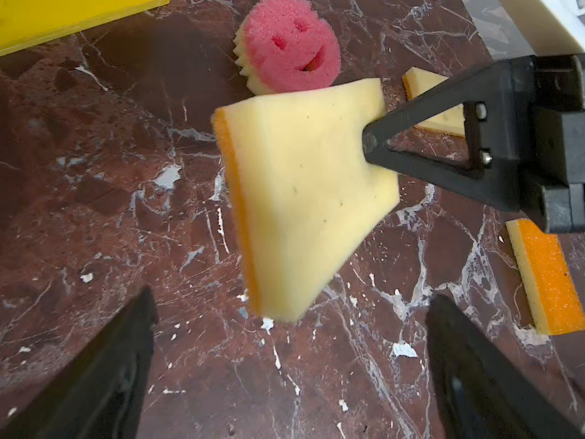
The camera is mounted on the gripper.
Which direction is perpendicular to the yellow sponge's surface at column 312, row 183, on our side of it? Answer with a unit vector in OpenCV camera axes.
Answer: (0.83, -0.02, -0.55)
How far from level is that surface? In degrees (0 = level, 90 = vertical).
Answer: 28 degrees.
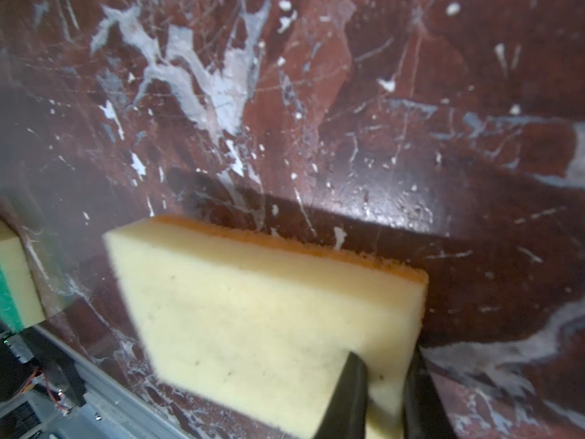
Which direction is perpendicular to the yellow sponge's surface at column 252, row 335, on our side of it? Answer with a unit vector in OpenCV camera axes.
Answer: (-0.57, 0.38, -0.73)
